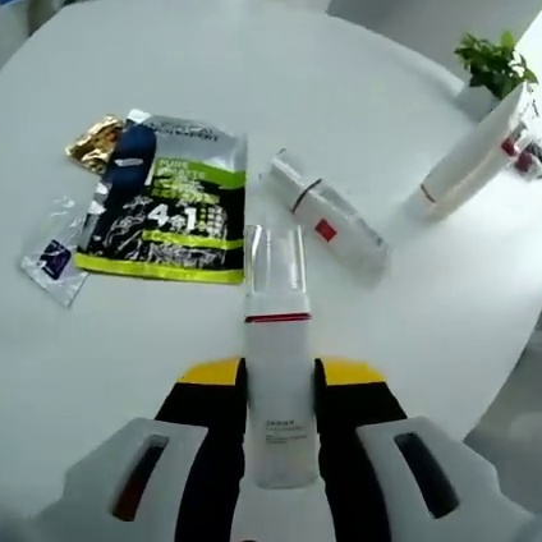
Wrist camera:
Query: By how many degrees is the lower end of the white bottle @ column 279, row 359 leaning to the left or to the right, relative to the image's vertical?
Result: to the right by 3 deg
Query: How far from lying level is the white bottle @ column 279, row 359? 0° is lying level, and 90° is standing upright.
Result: 7 deg
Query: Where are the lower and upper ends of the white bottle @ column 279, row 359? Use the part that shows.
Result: column 285, row 488 and column 272, row 226
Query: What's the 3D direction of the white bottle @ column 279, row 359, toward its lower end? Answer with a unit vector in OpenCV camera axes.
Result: x=0.05, y=0.97, z=-0.26
